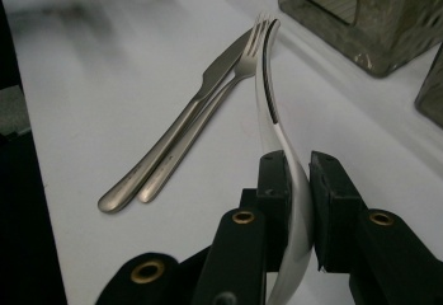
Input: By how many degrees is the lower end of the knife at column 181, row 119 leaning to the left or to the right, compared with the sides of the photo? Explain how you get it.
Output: Ends: lower column 109, row 215; upper column 250, row 30
Result: 37° left
